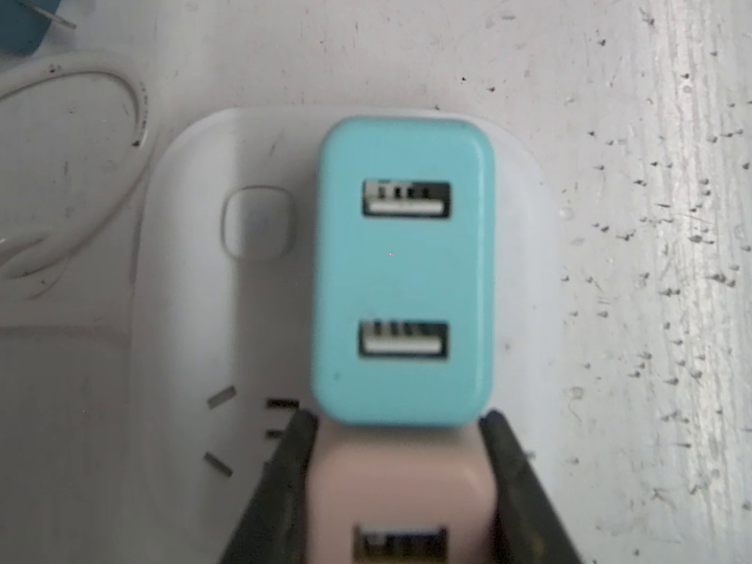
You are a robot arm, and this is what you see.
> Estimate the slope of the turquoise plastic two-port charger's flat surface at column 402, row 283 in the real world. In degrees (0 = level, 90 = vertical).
5 degrees
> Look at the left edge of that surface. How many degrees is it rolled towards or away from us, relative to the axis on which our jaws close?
towards us by 1 degree
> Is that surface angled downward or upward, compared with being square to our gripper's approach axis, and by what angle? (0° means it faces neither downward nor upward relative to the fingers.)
upward by 30 degrees
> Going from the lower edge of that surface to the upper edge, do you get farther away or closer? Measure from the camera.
closer
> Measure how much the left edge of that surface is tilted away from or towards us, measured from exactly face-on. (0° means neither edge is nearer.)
towards us by 2 degrees
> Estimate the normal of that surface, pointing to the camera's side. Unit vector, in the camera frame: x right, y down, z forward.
x=-0.01, y=0.20, z=-0.98
